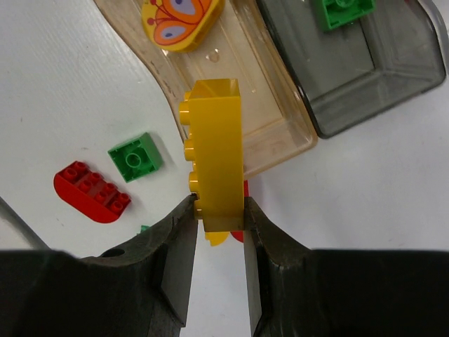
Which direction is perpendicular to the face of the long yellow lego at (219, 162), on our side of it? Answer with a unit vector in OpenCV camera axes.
x=0.02, y=0.54, z=-0.84
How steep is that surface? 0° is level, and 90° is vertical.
11 degrees
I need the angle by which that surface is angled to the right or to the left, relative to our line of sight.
1 degree right
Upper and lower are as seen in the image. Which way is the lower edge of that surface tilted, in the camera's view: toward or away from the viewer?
away
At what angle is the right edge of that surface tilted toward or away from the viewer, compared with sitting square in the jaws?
3 degrees away
